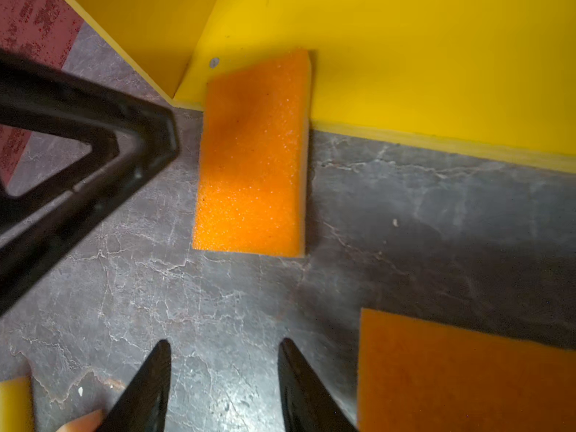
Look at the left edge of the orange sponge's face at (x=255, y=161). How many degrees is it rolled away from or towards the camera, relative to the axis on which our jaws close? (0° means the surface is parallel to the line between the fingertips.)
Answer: Away from the camera by 31 degrees
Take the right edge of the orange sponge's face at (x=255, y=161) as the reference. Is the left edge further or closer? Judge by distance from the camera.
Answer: Further
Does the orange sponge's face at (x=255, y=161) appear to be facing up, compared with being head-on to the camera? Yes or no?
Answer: Yes
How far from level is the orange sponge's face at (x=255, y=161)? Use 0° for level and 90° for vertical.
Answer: 6 degrees
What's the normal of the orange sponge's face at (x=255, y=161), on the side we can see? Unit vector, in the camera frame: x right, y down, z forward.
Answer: x=-0.26, y=-0.15, z=-0.95
